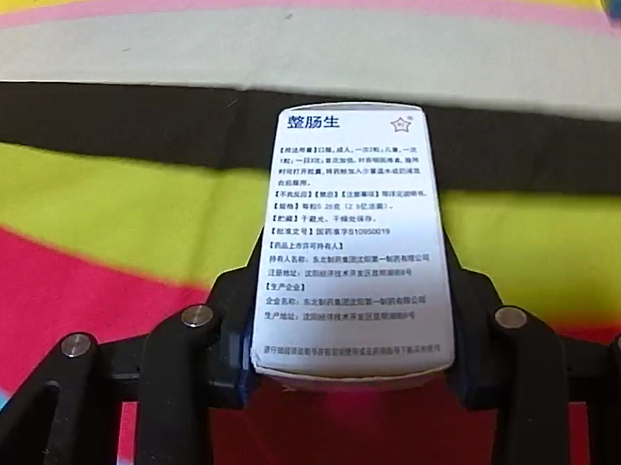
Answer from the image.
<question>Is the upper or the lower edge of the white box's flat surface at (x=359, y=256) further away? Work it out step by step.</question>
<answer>Normal (right, down, forward): x=-0.10, y=-0.43, z=-0.90
Result: The upper edge</answer>
